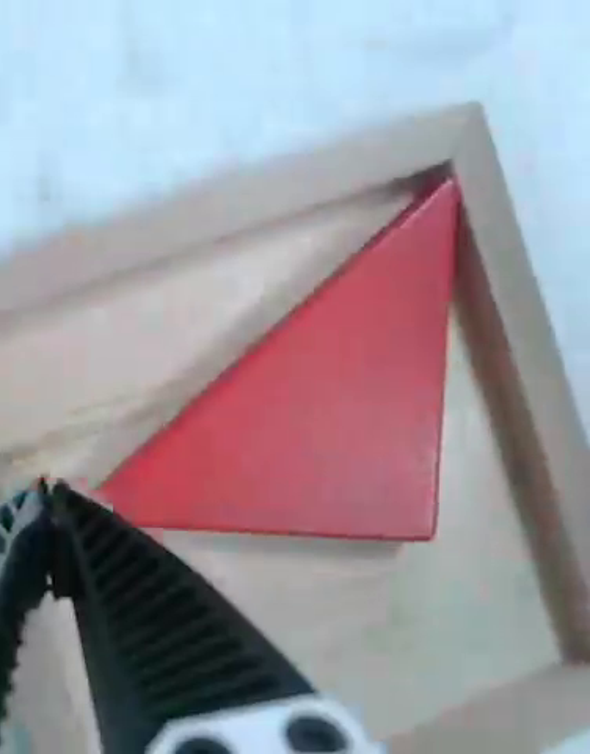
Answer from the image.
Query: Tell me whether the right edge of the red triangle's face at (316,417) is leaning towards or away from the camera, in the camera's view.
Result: Away.
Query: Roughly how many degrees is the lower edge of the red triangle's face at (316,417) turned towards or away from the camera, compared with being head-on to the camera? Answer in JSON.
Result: {"direction": "away", "degrees": 7}
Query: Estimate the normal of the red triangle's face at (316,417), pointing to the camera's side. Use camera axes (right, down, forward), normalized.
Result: (0.43, 0.06, -0.90)
